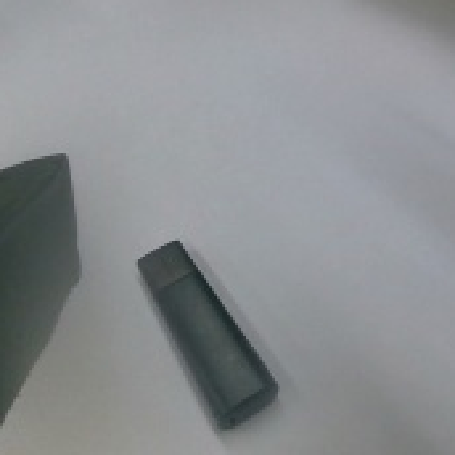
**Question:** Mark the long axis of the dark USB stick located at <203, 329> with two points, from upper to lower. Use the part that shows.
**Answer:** <158, 247> and <251, 415>

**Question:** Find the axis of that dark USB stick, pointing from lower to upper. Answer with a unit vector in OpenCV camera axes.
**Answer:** (-0.46, -0.66, 0.60)

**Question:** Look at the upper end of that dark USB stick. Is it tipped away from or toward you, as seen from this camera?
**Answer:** Away from me.

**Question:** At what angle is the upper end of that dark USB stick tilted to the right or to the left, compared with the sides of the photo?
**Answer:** 29° to the left.

